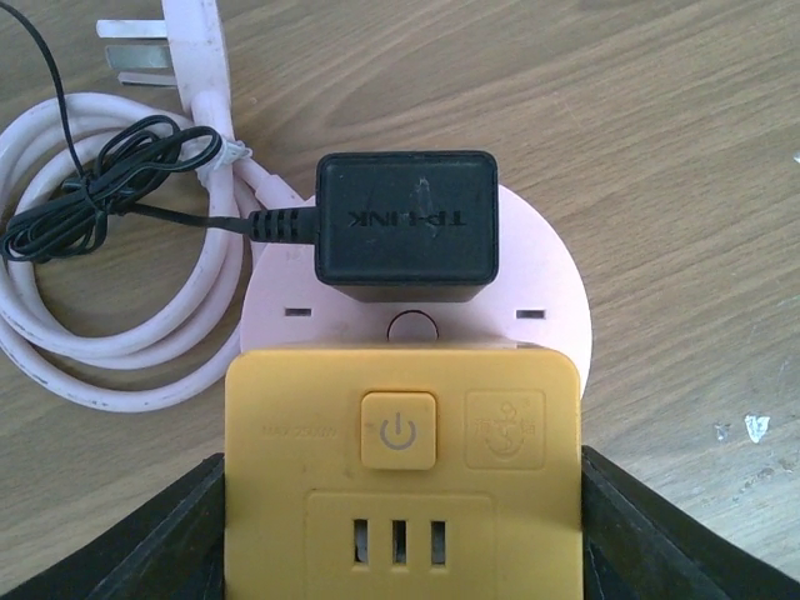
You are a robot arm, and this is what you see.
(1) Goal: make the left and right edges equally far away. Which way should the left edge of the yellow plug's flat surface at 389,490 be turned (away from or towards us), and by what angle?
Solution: Turn it towards us by 4°
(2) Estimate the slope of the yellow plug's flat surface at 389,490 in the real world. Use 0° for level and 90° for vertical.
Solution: 1°
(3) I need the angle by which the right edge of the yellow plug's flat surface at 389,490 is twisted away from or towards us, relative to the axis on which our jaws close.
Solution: Towards us by 2°
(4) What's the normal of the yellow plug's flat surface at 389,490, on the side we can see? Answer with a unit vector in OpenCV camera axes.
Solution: [-0.05, -0.07, -1.00]
